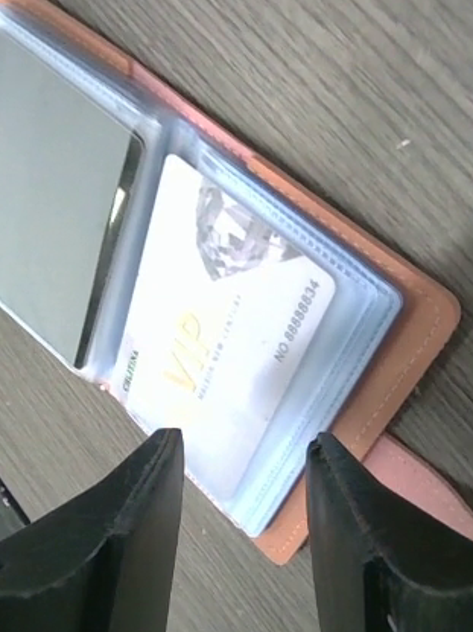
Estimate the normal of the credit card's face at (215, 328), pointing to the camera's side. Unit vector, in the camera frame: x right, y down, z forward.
x=-0.63, y=0.35, z=-0.69
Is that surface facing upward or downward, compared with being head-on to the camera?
down
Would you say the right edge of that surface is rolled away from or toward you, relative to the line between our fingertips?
toward
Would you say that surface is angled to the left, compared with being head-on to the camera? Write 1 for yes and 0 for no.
1
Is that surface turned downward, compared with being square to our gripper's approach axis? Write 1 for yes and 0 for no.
0
